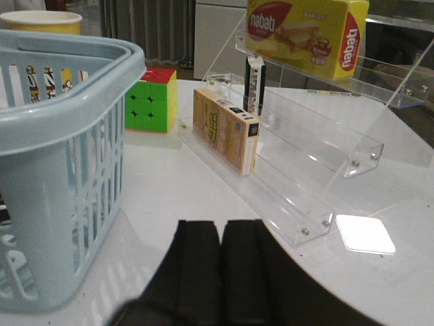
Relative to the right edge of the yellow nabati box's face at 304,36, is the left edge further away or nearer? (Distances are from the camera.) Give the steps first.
Normal (right, down, forward): x=-0.85, y=0.25, z=-0.46
Result: Further away
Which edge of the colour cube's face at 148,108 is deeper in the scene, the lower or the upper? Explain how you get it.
Normal (right, down, forward): x=-0.07, y=0.51, z=-0.86
Result: Lower
